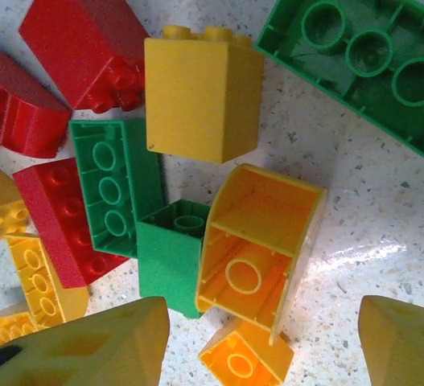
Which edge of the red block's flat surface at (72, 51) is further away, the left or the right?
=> The left edge.
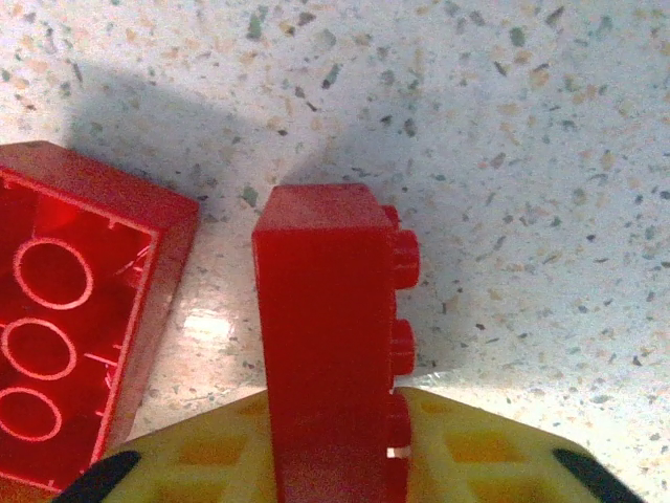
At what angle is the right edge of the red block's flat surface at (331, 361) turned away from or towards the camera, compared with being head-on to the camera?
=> Away from the camera by 4°.
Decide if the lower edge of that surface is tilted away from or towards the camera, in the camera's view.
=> Away from the camera.
